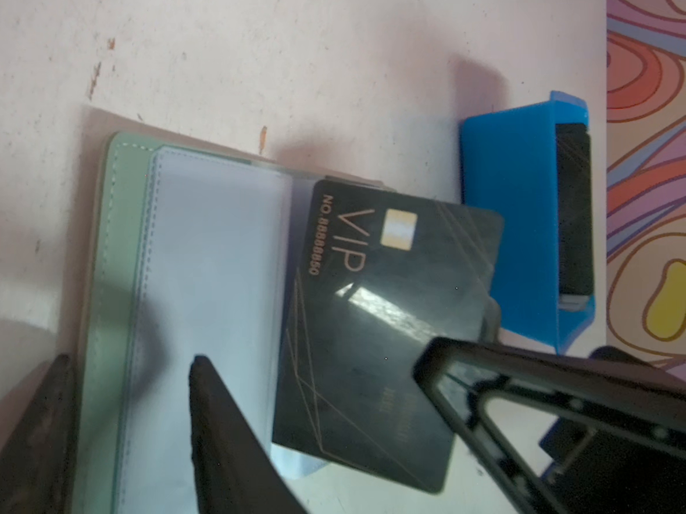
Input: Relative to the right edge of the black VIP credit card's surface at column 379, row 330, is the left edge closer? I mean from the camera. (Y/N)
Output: Y
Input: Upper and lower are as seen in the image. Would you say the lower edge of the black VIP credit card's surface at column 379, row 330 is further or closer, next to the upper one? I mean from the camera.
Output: Further
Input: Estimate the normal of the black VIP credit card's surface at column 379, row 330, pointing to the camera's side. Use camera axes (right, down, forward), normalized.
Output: [0.35, 0.21, -0.91]
